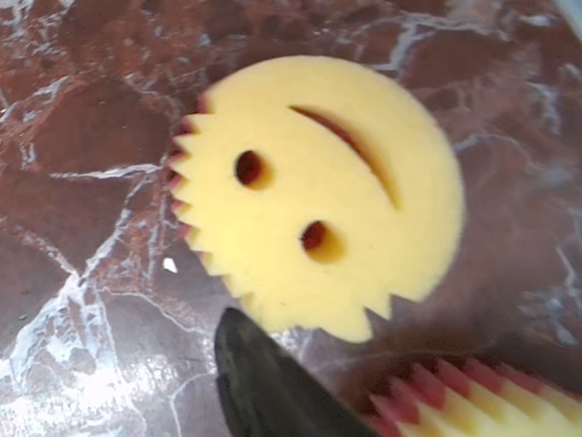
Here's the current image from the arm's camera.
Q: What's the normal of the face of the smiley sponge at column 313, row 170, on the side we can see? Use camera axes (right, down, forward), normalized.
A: [0.30, 0.16, -0.94]
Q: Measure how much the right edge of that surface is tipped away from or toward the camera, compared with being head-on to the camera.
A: Away by 20°
